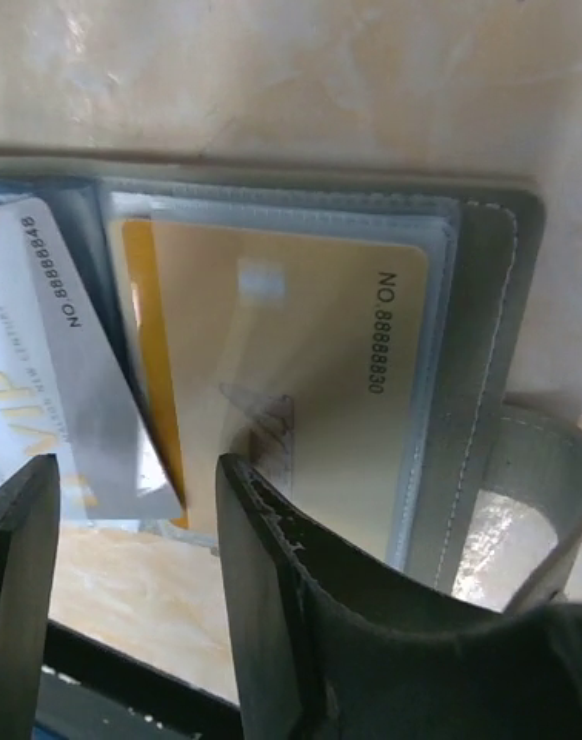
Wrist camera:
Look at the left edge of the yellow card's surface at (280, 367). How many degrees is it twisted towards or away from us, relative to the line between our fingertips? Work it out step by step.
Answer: Normal (right, down, forward): [-0.23, 0.58, -0.78]
Line between the fingertips: [0.98, 0.01, 0.21]
Result: 22 degrees away
